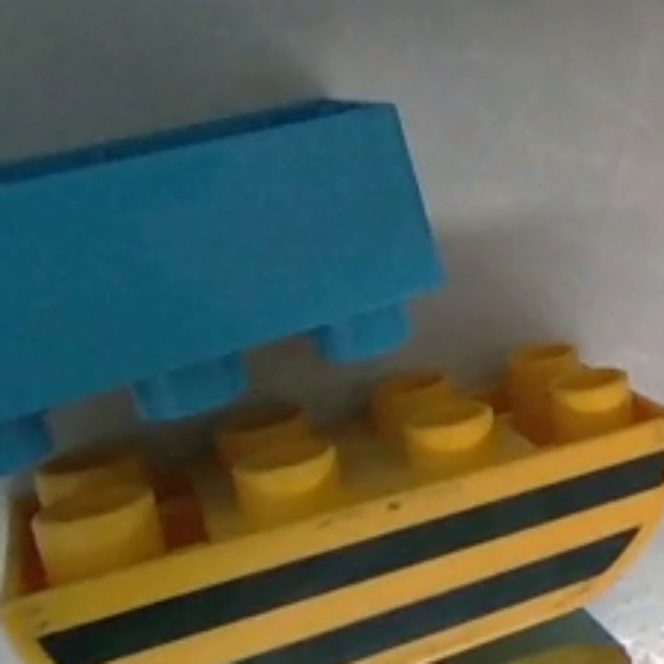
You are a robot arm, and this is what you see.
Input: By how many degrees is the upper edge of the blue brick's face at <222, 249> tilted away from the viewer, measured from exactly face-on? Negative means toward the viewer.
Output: -7
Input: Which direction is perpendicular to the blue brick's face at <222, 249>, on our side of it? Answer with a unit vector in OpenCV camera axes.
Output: (0.17, 0.18, -0.97)
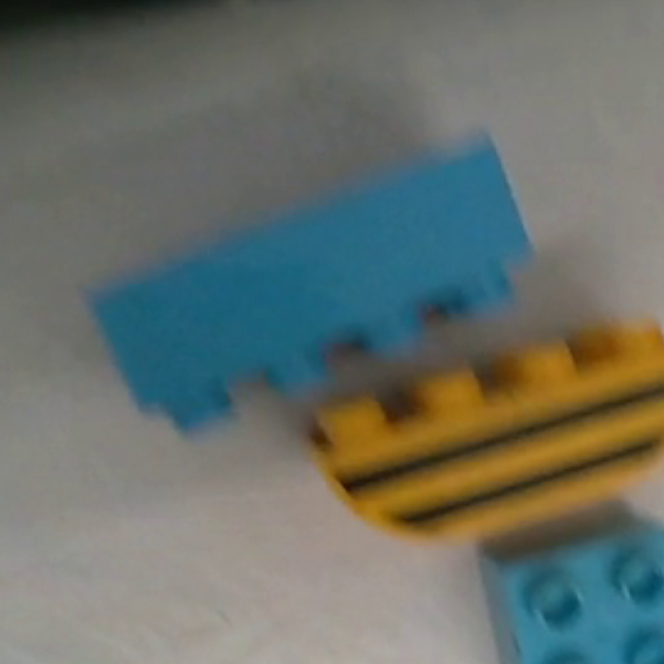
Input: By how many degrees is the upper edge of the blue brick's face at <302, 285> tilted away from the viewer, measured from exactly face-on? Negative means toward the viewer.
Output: 2
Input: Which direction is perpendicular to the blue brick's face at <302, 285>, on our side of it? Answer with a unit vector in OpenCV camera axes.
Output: (0.09, 0.00, -1.00)
